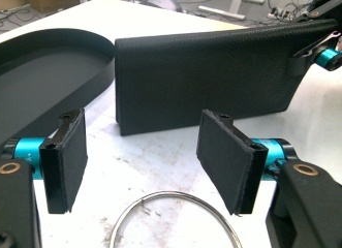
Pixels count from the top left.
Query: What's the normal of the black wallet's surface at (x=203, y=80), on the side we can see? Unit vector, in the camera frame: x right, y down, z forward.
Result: (0.34, 0.62, -0.71)
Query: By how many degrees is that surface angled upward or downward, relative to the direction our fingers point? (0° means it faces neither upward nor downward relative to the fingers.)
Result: 22° downward.
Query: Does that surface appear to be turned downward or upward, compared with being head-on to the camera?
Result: Downward.
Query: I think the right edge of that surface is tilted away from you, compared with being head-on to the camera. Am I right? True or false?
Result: True.
